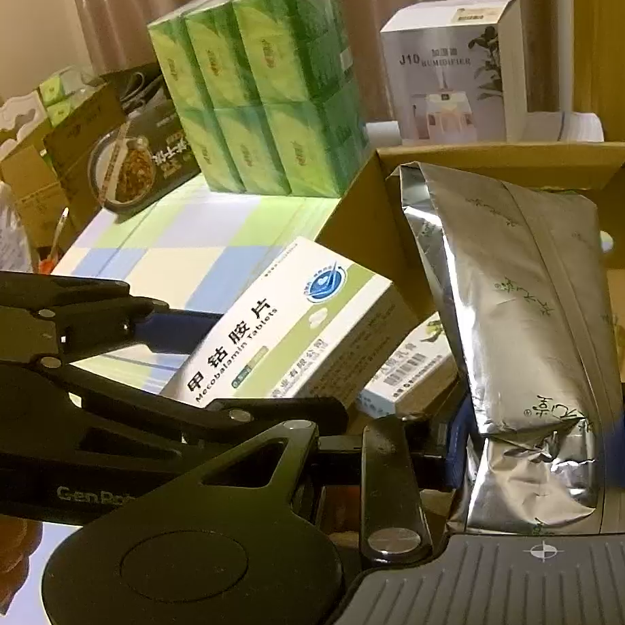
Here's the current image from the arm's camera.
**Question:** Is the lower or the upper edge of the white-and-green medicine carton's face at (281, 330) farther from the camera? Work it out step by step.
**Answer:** Normal (right, down, forward): (-0.53, -0.58, -0.62)
Result: Upper.

